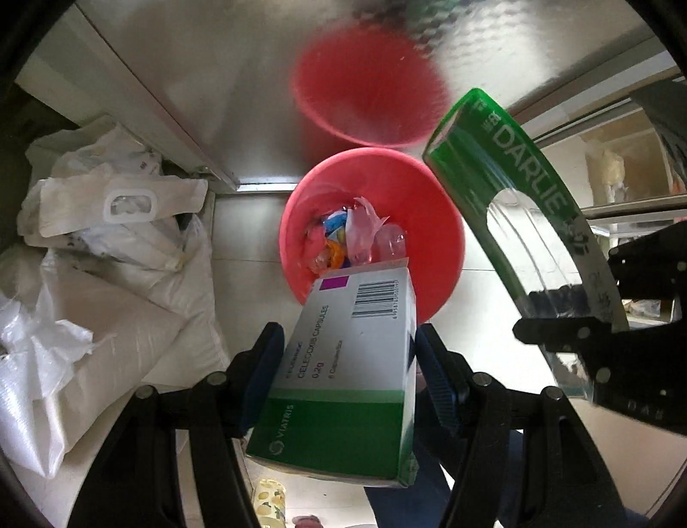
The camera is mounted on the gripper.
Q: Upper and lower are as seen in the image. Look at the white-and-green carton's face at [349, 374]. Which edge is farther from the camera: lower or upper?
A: Upper
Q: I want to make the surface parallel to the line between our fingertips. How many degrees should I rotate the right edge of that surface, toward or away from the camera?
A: Turn it 15 deg away from the camera
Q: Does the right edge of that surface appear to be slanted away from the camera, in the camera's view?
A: No
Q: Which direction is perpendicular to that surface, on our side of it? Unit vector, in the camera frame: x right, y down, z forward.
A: x=-0.25, y=-0.82, z=-0.51
